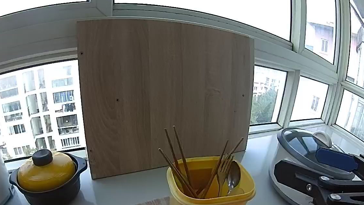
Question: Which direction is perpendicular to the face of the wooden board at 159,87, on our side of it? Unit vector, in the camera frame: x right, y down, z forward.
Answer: x=0.48, y=0.16, z=-0.86

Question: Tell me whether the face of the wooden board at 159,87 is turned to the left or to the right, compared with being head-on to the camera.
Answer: right

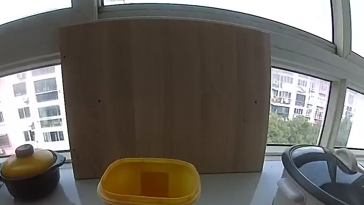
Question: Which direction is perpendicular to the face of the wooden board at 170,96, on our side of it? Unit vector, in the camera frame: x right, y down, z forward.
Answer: x=0.21, y=0.10, z=-0.97

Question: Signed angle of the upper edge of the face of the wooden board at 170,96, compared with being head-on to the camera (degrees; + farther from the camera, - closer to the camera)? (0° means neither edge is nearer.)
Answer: -4

